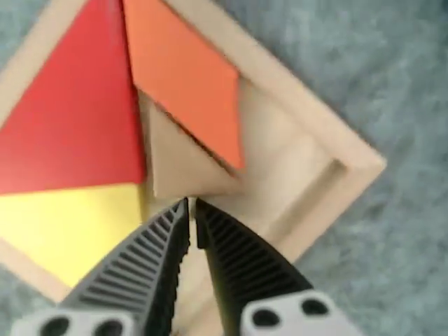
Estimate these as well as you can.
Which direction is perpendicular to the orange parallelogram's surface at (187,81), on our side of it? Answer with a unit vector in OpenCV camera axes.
[-0.02, 0.17, -0.99]

